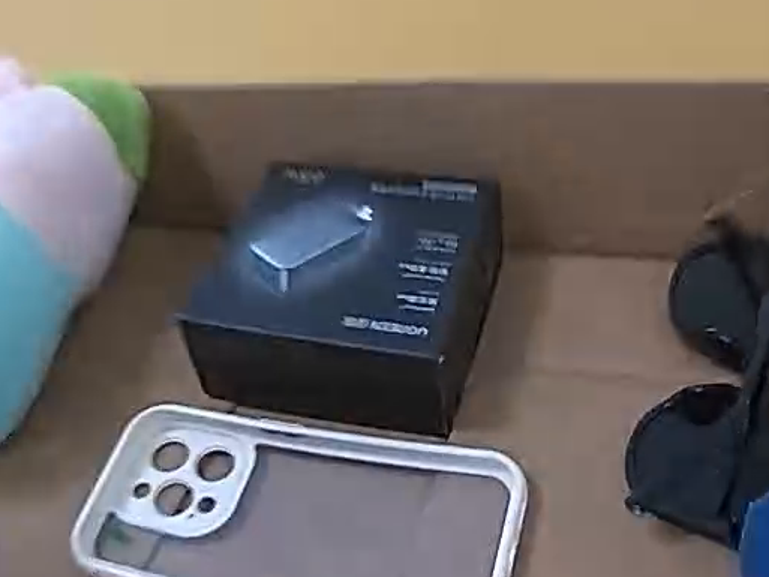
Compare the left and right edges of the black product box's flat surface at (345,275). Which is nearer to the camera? right
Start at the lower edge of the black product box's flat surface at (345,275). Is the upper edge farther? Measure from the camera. yep
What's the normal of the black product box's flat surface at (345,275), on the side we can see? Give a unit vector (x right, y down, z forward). [-0.12, -0.71, -0.70]
